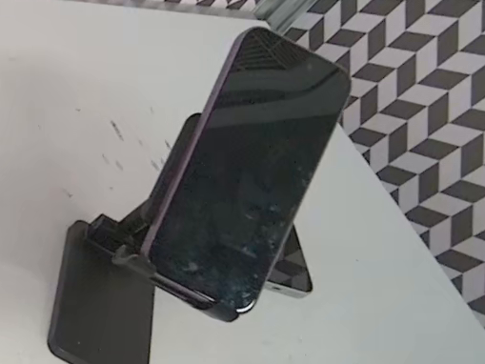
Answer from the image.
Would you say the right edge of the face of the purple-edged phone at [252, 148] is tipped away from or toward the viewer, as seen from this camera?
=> Away from the viewer
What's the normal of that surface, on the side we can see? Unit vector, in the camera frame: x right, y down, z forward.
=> x=0.45, y=0.06, z=-0.89
